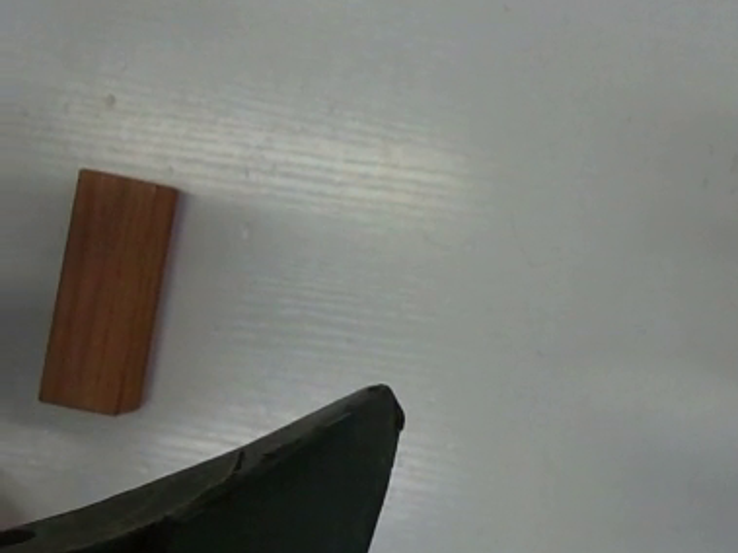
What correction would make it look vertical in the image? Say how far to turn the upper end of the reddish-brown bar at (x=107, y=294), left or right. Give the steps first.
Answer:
Ends: upper (x=130, y=179); lower (x=84, y=412)
Result: turn it 11 degrees left
